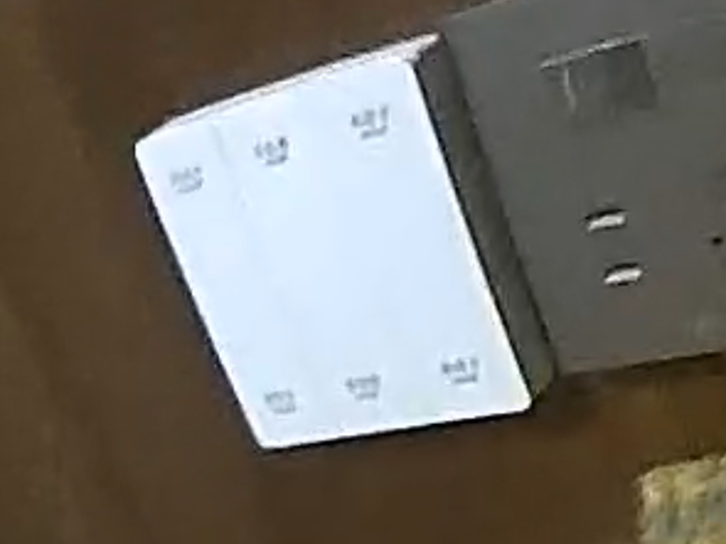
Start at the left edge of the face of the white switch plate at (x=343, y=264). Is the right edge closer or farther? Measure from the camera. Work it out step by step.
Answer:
Normal (right, down, forward): (-0.52, 0.44, -0.73)
Result: Closer.
